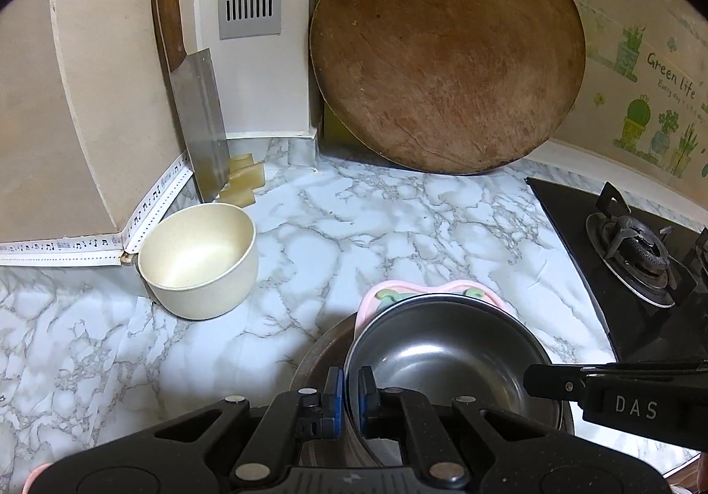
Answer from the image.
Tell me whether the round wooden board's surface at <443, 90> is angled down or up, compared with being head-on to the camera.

down

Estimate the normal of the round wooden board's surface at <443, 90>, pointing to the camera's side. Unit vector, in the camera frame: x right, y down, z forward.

[0.04, 0.71, -0.70]

